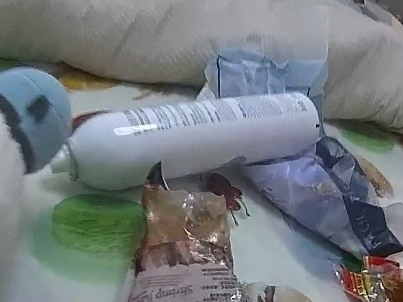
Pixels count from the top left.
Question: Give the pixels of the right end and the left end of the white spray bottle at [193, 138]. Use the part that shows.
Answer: [321, 121] and [65, 161]

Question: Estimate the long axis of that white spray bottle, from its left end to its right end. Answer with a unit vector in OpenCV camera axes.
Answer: [0.87, -0.15, 0.48]

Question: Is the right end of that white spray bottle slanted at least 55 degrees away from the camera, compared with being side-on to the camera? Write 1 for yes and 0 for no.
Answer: 0

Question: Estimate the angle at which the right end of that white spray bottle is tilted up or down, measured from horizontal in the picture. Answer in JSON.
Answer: {"direction": "up", "degrees": 9}

